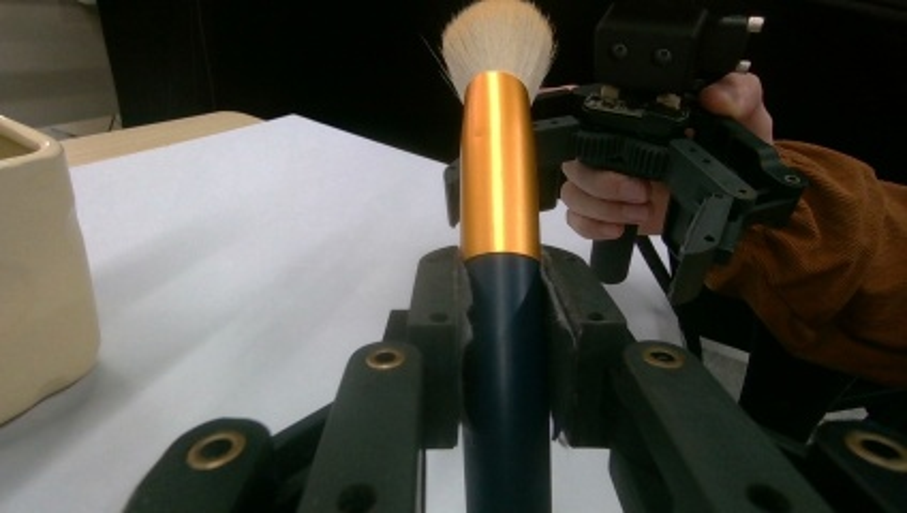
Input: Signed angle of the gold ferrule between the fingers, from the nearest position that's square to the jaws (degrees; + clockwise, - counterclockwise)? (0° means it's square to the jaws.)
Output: 3
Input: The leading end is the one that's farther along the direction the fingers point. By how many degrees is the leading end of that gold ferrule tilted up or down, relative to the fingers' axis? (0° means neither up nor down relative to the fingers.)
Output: 49° up
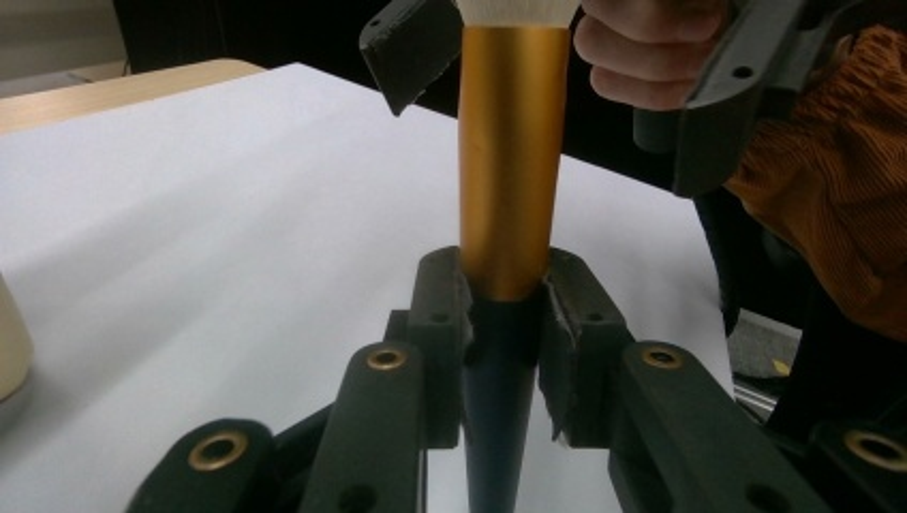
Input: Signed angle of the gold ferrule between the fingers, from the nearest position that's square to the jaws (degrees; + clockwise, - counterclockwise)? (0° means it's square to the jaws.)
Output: 0
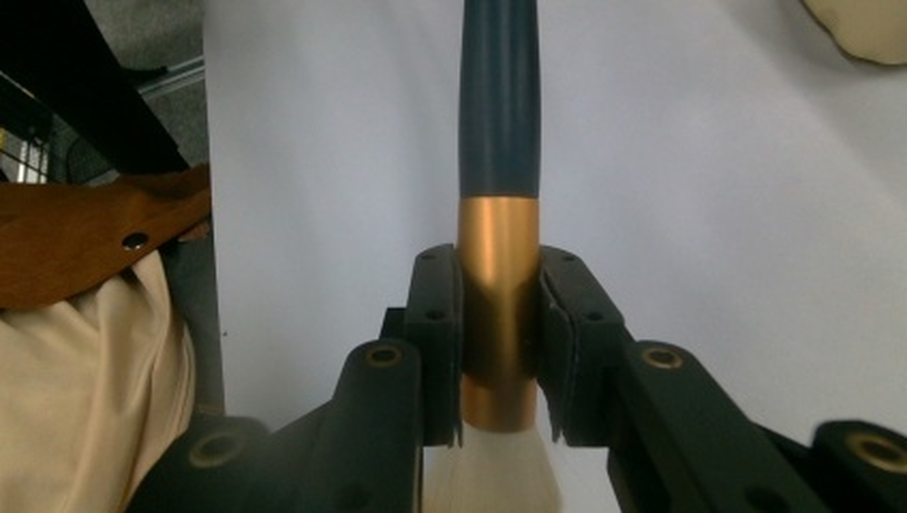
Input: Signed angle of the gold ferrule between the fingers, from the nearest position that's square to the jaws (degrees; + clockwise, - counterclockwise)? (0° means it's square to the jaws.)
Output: -2
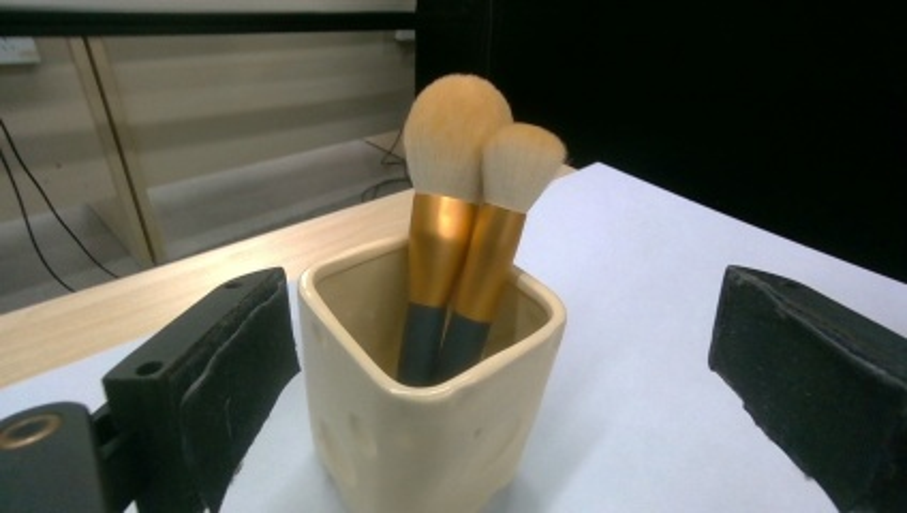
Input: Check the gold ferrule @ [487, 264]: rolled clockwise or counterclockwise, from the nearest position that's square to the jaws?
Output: clockwise
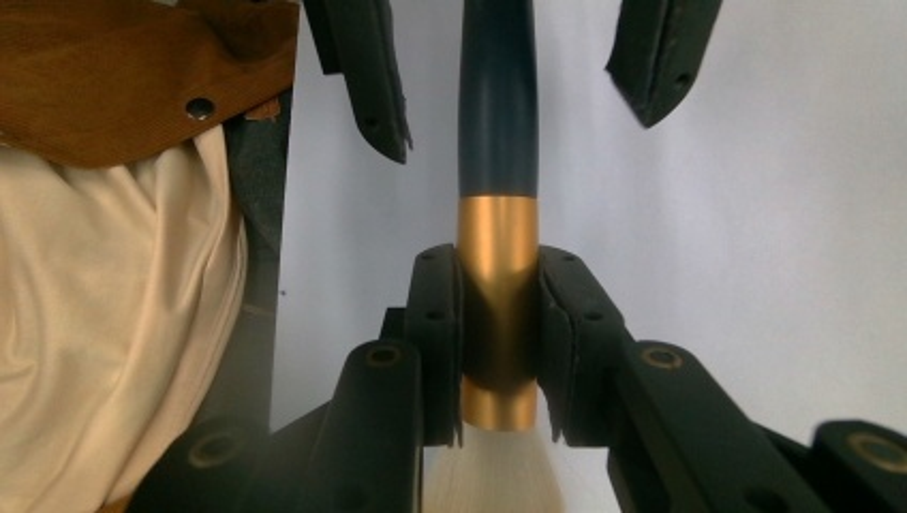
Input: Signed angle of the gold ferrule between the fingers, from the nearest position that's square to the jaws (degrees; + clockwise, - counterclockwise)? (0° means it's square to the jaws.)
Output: 1
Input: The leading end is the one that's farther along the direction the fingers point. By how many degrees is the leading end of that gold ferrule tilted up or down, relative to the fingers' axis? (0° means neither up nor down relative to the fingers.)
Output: 74° up
